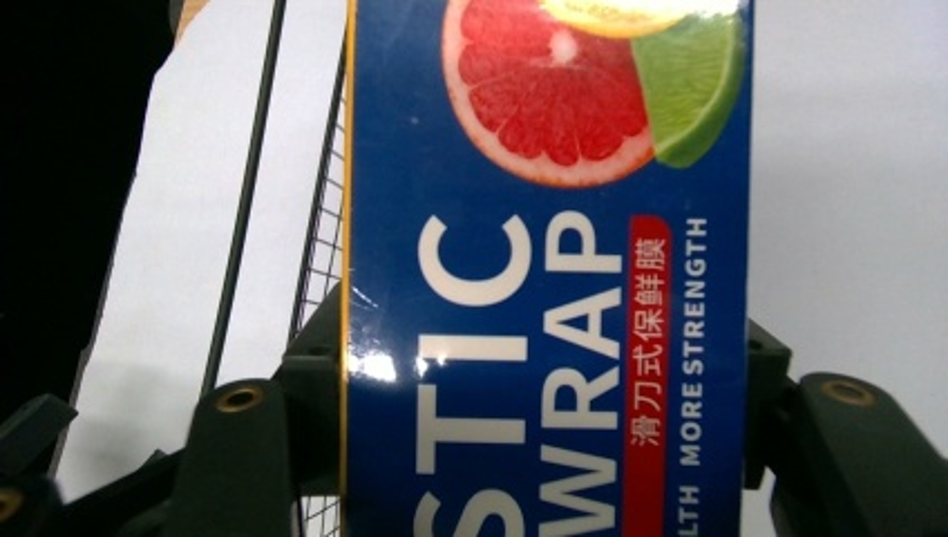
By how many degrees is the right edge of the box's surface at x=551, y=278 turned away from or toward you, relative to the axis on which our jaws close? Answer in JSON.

{"direction": "toward", "degrees": 4}

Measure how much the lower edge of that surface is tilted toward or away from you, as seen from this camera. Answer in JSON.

{"direction": "away", "degrees": 2}

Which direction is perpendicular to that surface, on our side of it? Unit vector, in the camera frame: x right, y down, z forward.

x=-0.06, y=0.02, z=-1.00

